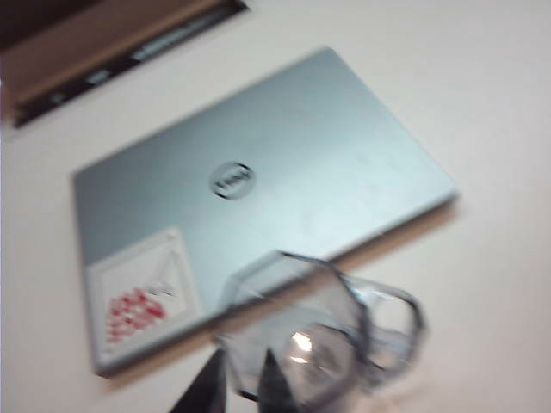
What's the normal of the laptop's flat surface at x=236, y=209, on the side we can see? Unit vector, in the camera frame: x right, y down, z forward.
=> (-0.26, -0.50, -0.82)
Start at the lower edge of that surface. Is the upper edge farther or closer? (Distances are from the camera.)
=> farther
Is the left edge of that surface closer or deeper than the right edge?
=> deeper
